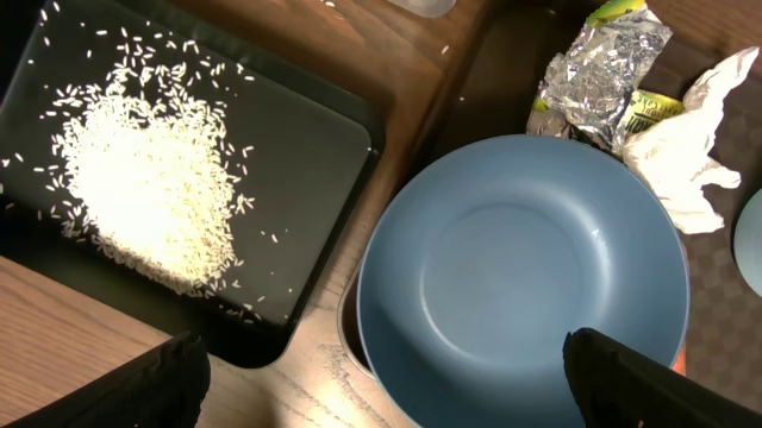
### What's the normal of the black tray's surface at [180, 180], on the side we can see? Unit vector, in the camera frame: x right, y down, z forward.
x=0.00, y=0.07, z=-1.00

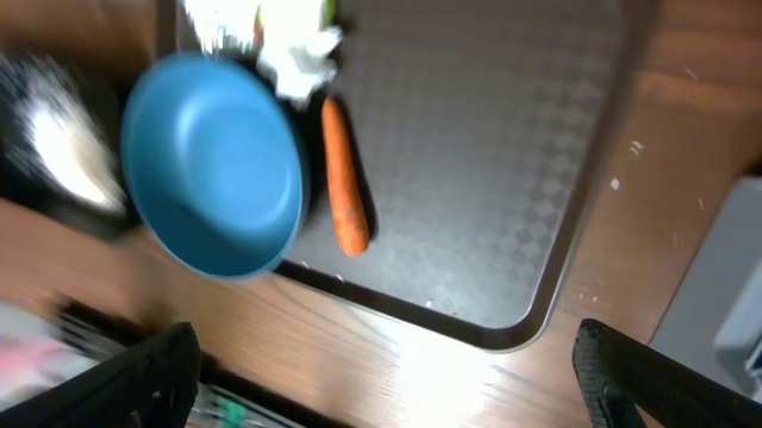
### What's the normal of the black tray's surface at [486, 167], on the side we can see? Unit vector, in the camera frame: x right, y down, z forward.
x=-0.36, y=0.26, z=-0.90

